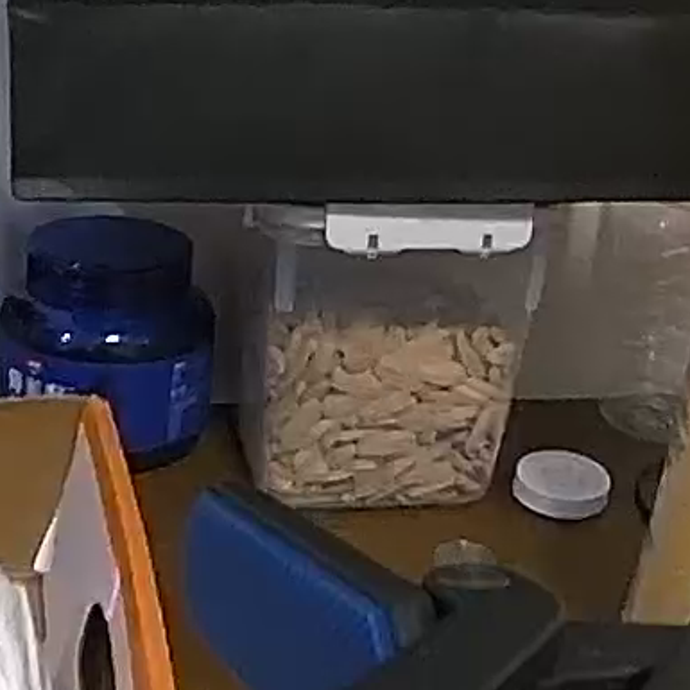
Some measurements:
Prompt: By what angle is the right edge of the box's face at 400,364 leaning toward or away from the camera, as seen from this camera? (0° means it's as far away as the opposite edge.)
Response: 17 deg away from the camera

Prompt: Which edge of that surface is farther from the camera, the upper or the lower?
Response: the lower edge

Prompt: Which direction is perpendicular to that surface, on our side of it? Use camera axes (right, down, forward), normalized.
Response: (0.23, 0.39, -0.89)

